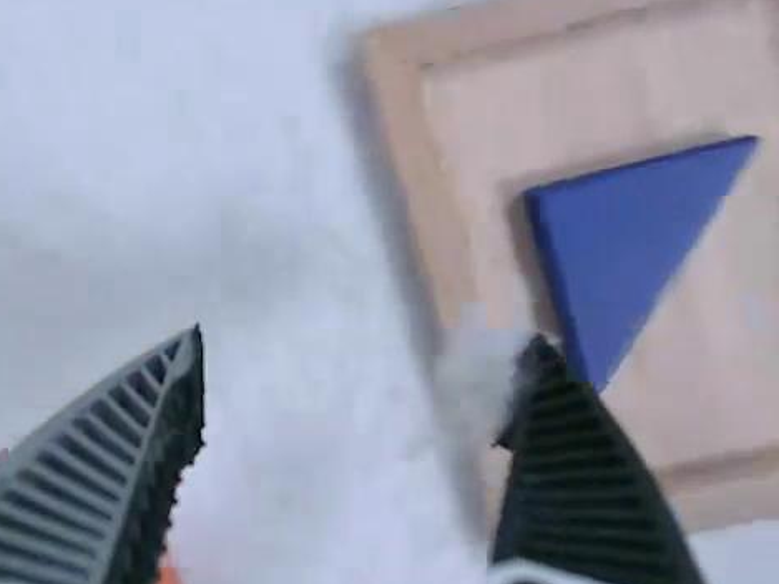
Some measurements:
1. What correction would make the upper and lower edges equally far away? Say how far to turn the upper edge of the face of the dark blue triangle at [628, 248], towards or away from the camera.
Turn it away from the camera by 9 degrees
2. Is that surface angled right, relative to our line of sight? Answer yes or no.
Yes
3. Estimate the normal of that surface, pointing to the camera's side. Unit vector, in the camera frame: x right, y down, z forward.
x=0.16, y=0.21, z=-0.97
